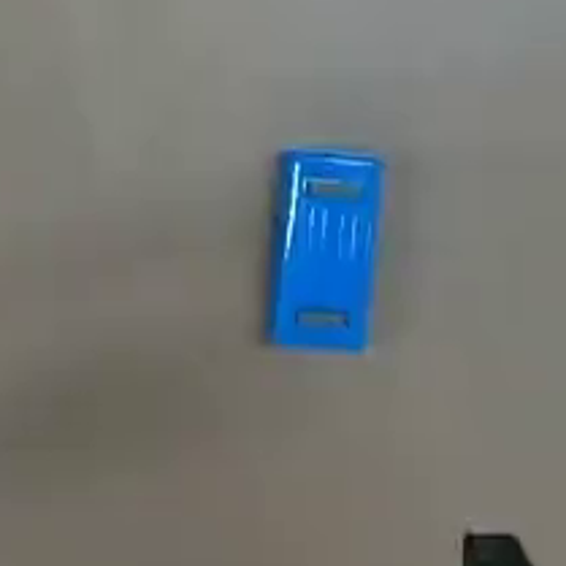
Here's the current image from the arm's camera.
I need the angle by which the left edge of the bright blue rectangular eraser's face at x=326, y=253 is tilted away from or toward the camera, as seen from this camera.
Toward the camera by 6 degrees
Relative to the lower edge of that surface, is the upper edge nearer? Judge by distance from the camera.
Yes
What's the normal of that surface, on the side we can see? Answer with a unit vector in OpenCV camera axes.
[0.07, 0.22, -0.97]
